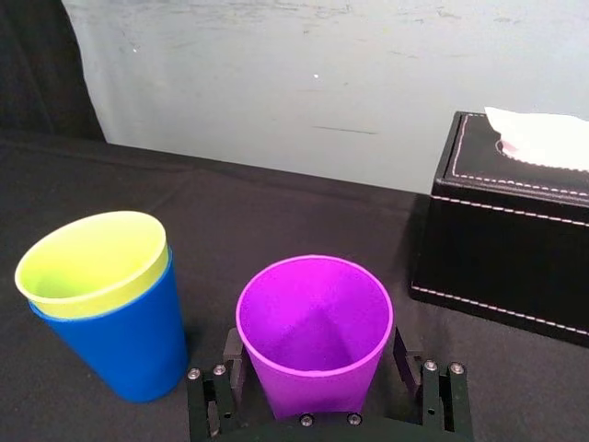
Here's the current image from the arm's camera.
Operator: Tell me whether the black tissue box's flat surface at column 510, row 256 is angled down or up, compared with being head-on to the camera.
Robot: down
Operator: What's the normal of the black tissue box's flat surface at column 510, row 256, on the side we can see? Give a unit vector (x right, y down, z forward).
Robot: [-0.43, 0.54, -0.72]
